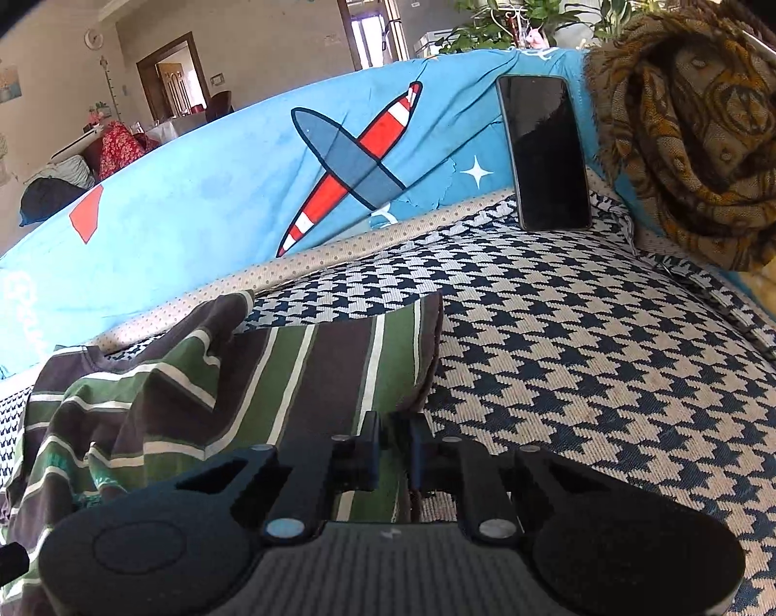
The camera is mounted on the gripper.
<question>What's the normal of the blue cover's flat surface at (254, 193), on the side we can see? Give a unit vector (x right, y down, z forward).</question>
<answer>x=0.09, y=0.26, z=-0.96</answer>
